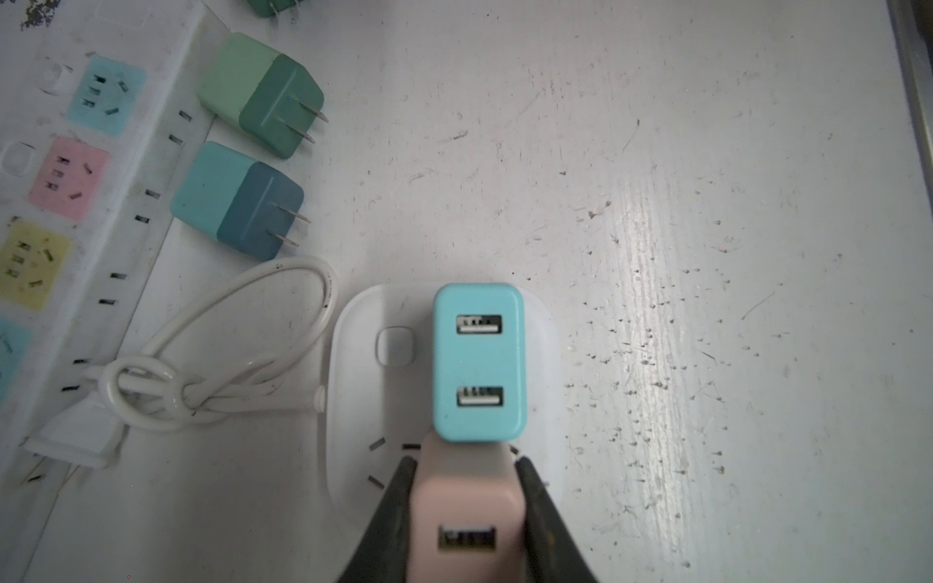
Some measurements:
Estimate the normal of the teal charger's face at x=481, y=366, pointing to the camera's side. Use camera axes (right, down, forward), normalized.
[0.00, -0.10, -0.99]
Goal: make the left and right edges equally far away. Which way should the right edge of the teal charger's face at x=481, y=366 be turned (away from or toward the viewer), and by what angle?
Turn it toward the viewer by 3°.
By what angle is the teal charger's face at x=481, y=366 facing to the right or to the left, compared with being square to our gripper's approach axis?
To the left by 1°.
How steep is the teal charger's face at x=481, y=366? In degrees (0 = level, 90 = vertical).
4°.
